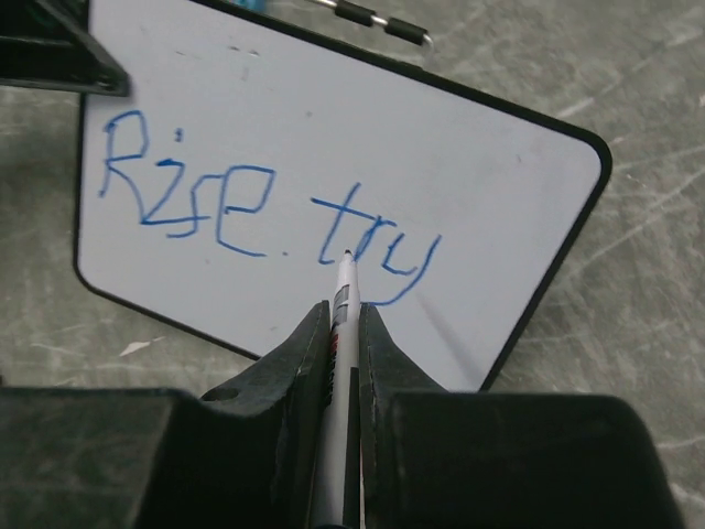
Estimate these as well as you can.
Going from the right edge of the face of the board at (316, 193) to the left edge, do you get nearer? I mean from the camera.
Nope
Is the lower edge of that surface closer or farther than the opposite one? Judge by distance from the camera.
Farther
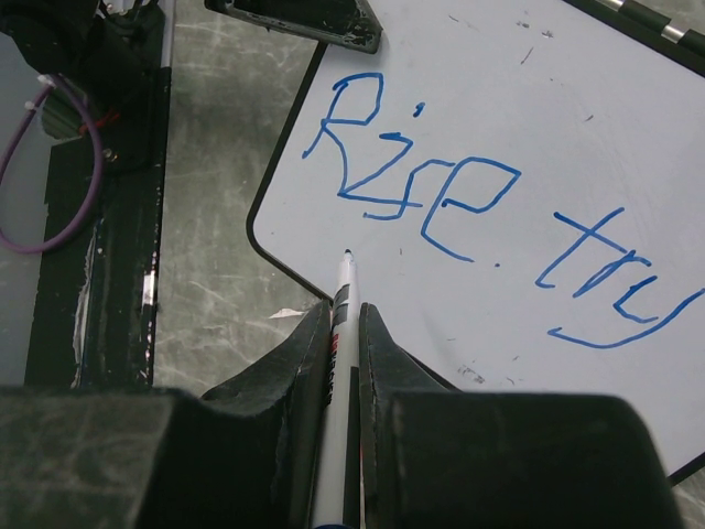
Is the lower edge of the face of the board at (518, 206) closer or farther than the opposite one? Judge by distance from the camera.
Farther
